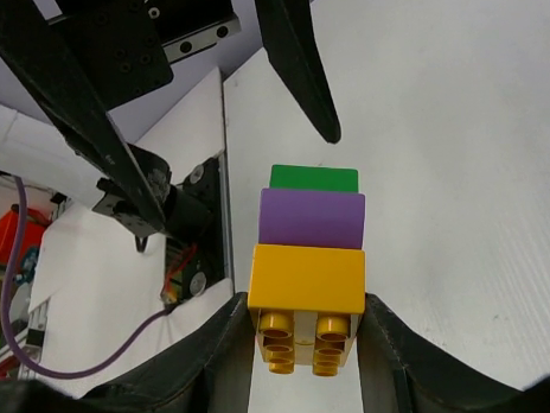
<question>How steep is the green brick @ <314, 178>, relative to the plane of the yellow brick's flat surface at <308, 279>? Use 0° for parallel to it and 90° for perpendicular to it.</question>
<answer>0 deg.</answer>
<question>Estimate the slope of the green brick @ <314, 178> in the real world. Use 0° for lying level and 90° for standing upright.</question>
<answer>41 deg.</answer>
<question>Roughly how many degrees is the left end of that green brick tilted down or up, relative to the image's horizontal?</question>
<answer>4 deg up.</answer>
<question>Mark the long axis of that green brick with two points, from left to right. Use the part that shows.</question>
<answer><270, 175> and <359, 181></answer>
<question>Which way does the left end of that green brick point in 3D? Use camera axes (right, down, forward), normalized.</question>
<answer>x=-0.99, y=-0.07, z=0.09</answer>
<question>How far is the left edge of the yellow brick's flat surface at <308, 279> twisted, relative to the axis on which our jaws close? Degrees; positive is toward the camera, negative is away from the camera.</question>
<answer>1</answer>
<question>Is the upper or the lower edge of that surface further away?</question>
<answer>Upper.</answer>
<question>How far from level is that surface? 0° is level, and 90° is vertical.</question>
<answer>40 deg.</answer>
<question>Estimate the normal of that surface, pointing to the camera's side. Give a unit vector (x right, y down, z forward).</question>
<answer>x=-0.06, y=-0.48, z=-0.88</answer>
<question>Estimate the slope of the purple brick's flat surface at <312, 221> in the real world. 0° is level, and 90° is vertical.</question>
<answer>47 deg.</answer>
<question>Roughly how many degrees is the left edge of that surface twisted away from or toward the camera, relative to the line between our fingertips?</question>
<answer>1 deg toward.</answer>
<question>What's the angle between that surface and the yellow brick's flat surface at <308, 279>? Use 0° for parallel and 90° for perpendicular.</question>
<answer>25 deg.</answer>
